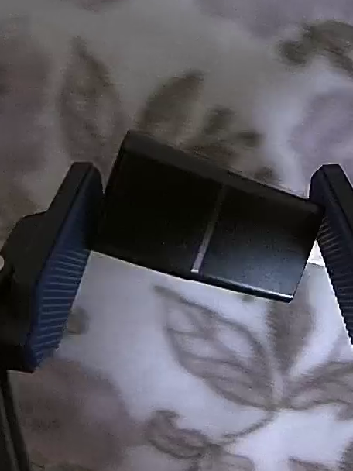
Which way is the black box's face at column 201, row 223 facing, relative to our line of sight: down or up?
down

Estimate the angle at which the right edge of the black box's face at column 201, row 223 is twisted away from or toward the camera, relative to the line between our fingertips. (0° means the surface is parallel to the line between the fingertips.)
away from the camera by 3 deg

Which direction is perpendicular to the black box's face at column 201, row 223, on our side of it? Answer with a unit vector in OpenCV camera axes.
(0.02, 0.32, -0.95)

